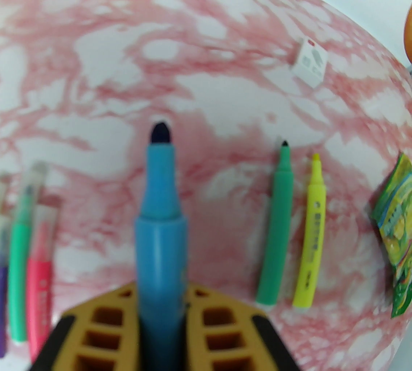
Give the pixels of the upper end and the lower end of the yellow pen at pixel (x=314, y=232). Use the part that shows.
(x=316, y=153) and (x=301, y=308)

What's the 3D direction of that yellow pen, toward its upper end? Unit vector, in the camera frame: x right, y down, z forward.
x=0.12, y=-0.97, z=0.21

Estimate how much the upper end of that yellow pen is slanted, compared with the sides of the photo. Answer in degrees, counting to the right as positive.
6

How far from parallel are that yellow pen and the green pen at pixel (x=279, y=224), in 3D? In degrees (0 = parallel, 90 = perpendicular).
1 degree.

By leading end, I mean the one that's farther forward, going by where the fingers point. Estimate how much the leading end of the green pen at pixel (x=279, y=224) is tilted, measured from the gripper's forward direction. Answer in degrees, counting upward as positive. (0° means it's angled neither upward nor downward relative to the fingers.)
51

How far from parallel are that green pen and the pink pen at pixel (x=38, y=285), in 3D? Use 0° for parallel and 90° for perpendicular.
3 degrees.

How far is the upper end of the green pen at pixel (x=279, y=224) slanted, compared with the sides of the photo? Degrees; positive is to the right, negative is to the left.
6

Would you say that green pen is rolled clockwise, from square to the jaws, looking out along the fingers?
Yep.

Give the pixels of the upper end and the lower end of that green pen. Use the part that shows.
(x=283, y=140) and (x=265, y=305)

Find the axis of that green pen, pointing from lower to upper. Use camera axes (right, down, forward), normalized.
x=0.12, y=-0.97, z=0.19

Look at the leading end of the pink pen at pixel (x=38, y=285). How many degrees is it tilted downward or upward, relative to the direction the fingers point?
48 degrees up.

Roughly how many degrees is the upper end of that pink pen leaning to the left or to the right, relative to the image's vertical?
3 degrees right.

